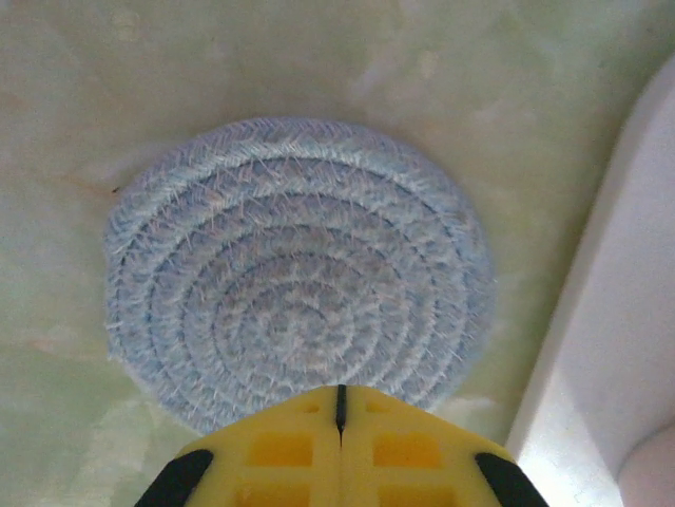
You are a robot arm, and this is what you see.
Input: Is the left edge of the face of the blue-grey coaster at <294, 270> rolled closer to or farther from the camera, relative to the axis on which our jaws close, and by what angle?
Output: 7 degrees closer to the camera
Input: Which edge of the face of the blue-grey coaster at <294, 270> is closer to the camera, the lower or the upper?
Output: The upper edge
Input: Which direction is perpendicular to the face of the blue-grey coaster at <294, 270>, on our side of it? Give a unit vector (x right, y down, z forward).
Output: (0.11, 0.45, -0.89)
